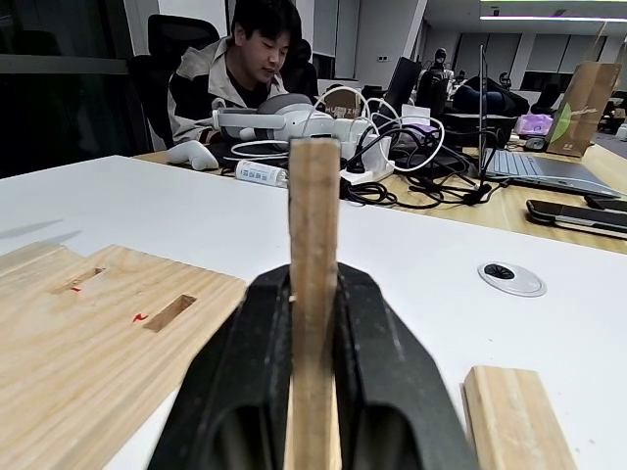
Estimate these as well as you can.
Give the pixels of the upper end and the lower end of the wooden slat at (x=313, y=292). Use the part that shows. (x=312, y=139) and (x=313, y=469)
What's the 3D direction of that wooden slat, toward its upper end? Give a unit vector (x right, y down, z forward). (0.00, -0.99, -0.17)
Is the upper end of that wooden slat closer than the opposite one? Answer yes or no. yes
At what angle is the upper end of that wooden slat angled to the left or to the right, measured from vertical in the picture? 0°
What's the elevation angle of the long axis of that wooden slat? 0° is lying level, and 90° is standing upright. 73°
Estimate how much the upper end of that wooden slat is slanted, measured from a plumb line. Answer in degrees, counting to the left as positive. 4
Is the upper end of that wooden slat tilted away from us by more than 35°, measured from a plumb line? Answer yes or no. no
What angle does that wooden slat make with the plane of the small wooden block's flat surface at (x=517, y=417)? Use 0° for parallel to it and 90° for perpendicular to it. 72°
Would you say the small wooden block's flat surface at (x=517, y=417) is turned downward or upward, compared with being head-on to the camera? upward
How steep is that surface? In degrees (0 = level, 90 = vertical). 2°
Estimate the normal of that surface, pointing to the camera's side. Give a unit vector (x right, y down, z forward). (0.03, -0.88, -0.47)
